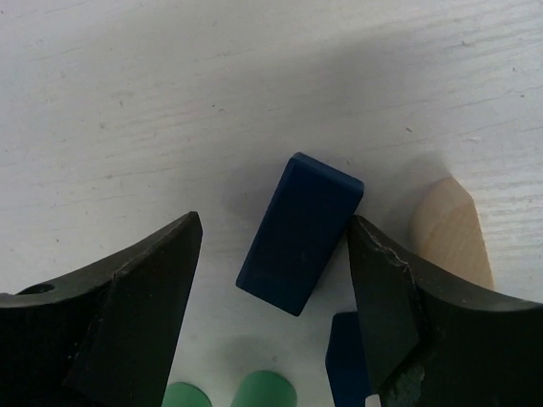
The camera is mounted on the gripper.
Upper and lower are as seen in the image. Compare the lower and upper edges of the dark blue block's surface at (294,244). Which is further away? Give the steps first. Normal (right, down, forward): x=-0.24, y=0.32, z=-0.92
Result: Lower.
